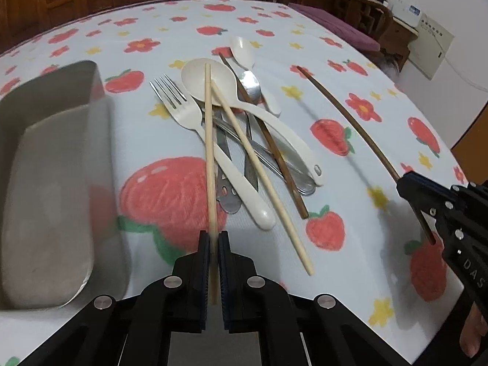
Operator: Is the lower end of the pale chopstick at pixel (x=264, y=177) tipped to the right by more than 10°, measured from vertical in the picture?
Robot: Yes.
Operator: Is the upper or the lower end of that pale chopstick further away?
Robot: Upper.
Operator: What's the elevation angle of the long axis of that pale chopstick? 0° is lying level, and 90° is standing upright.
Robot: 5°.
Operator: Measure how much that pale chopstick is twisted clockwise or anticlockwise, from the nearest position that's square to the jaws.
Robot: 27° anticlockwise.
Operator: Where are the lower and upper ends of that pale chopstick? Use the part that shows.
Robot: (x=310, y=275) and (x=210, y=82)
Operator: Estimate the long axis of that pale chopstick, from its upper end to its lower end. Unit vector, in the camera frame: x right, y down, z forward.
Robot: (0.41, 0.85, -0.34)
